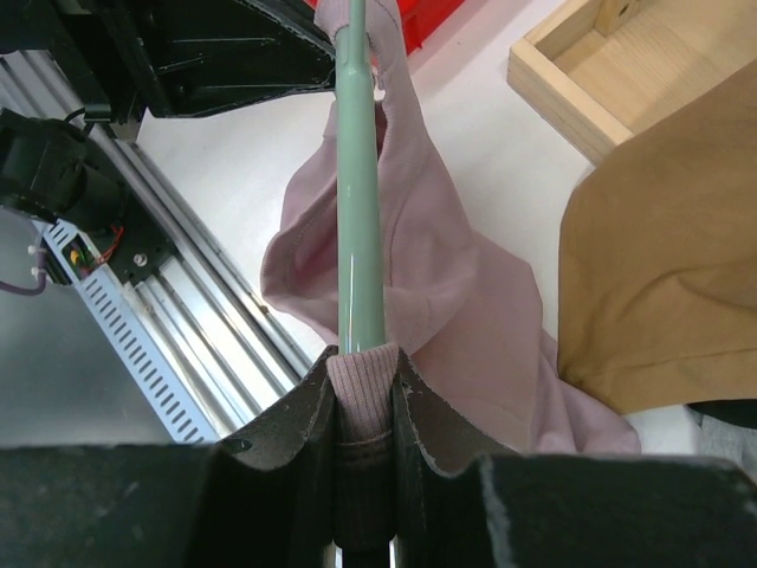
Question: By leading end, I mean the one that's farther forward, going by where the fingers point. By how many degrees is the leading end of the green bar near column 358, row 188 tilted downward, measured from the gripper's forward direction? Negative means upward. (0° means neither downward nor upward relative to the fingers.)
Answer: -18

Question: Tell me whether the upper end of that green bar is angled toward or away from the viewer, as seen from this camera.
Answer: away

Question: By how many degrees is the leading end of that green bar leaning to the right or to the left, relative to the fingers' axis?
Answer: 3 degrees left

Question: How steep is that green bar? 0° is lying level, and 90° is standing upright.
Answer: 9 degrees

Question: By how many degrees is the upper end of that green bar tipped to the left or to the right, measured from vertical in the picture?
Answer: 2 degrees left

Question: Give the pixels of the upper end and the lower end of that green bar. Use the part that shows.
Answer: column 352, row 0 and column 363, row 352

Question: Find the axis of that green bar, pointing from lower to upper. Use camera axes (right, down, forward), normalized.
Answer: x=-0.04, y=-0.92, z=0.38

